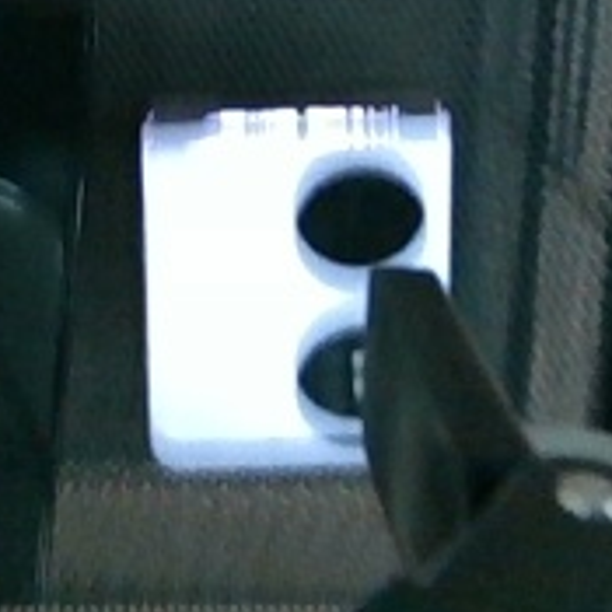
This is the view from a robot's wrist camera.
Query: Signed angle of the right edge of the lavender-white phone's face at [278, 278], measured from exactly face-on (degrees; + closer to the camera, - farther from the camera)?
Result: -3
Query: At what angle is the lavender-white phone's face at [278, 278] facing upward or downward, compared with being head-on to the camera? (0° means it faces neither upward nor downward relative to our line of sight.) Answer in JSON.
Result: {"direction": "down", "degrees": 25}
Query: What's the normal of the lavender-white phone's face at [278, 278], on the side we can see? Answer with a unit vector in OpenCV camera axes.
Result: x=0.07, y=0.44, z=-0.89
